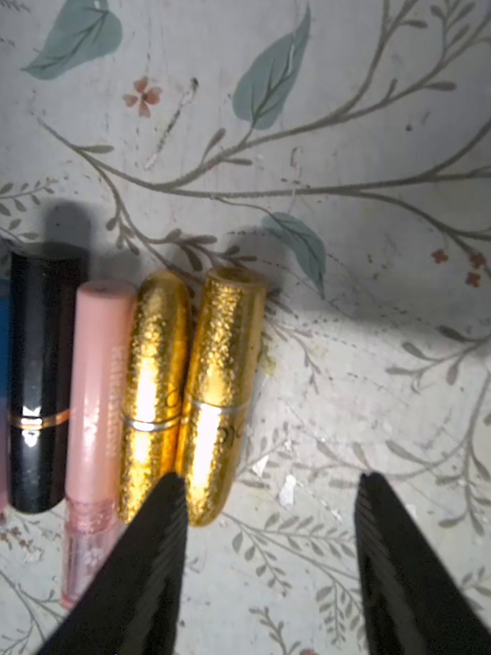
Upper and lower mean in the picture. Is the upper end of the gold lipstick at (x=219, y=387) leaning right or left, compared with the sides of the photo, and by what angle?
Right by 7°
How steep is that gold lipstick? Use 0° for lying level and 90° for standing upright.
5°
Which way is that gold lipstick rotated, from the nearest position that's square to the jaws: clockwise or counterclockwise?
Clockwise
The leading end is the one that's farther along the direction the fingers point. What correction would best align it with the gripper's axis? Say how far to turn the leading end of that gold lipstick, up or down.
Turn it down by 70°
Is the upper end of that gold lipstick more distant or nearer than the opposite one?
Nearer
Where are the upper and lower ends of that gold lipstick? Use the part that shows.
(x=235, y=268) and (x=201, y=525)
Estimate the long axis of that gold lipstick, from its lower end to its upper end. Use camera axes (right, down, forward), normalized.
x=0.13, y=-0.95, z=-0.29
